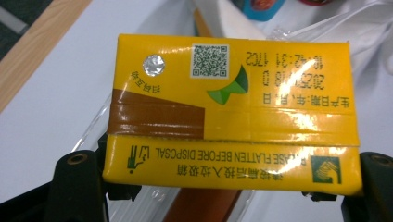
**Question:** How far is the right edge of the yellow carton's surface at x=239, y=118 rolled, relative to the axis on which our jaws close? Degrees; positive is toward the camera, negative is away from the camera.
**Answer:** 2

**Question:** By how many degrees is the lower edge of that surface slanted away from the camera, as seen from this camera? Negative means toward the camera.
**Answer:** -7

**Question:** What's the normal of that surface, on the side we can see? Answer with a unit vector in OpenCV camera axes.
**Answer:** x=-0.03, y=-0.16, z=-0.99

